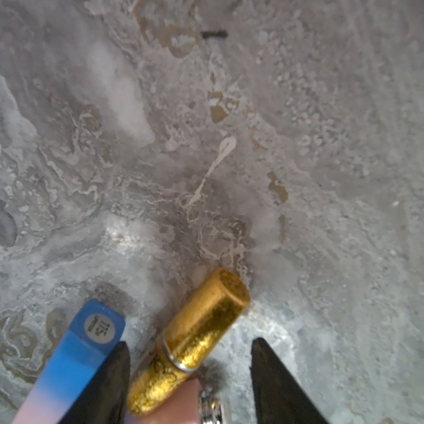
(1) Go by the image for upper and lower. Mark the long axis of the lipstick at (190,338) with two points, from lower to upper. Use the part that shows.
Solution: (131,414) and (238,276)
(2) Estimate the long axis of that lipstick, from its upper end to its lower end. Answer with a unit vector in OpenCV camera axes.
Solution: (-0.58, 0.79, 0.17)
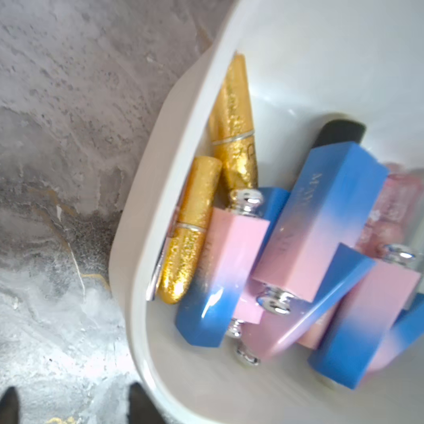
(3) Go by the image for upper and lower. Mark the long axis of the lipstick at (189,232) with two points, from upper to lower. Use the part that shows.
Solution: (211,157) and (168,303)
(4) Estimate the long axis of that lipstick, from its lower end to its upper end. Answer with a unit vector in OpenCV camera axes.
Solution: (0.26, -0.96, 0.08)
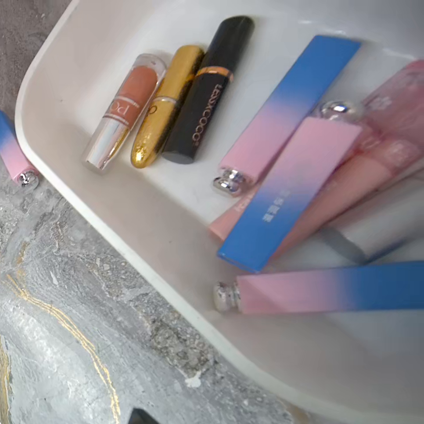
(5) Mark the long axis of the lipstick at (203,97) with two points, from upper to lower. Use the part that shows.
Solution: (243,15) and (172,161)
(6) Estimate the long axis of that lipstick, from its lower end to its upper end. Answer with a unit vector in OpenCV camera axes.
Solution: (0.38, -0.89, 0.24)
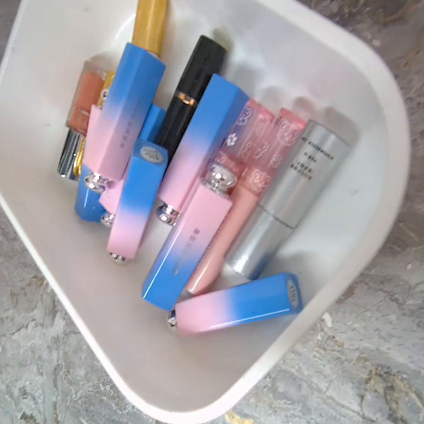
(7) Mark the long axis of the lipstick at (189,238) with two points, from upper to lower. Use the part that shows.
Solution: (227,169) and (152,304)
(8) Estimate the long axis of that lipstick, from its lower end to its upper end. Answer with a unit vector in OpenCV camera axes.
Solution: (0.52, -0.83, -0.19)
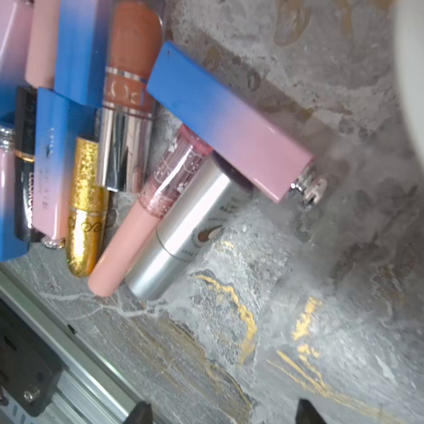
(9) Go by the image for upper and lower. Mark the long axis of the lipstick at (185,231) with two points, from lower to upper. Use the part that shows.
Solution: (134,295) and (236,168)
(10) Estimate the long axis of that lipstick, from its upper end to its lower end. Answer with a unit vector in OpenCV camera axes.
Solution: (-0.61, 0.69, 0.40)
